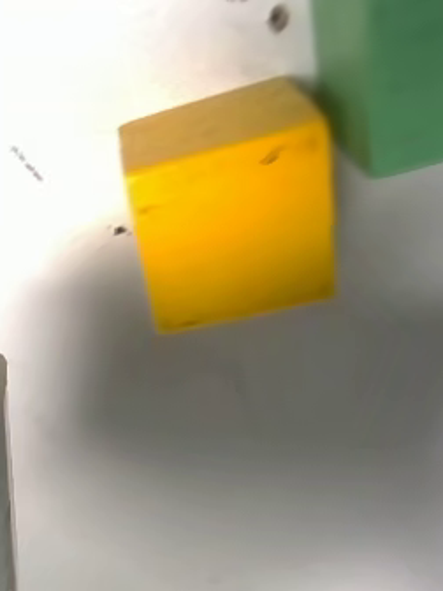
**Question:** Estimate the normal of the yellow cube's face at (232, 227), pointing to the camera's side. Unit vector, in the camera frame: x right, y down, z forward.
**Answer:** [0.15, 0.43, -0.89]

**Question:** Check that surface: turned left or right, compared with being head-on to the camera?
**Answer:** Right

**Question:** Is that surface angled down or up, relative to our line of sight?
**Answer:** Down

